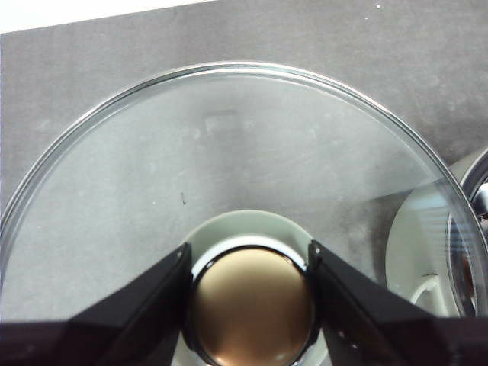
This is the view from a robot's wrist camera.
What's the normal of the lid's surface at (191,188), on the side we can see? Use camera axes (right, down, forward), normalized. x=-0.02, y=-0.31, z=-0.95
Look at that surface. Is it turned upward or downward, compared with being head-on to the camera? Up.
